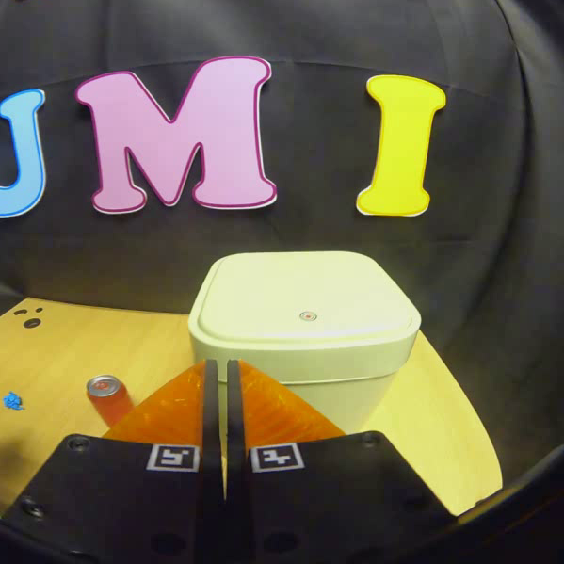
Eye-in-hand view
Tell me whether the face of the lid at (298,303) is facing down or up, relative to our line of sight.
up
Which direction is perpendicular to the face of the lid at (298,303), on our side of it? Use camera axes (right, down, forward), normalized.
(0.02, -0.89, -0.45)
